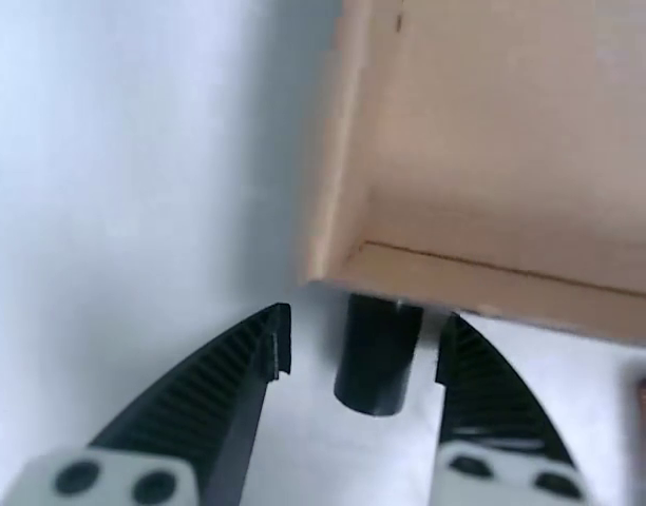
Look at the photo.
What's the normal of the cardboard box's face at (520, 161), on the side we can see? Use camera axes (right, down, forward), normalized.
[-0.16, 0.21, -0.97]
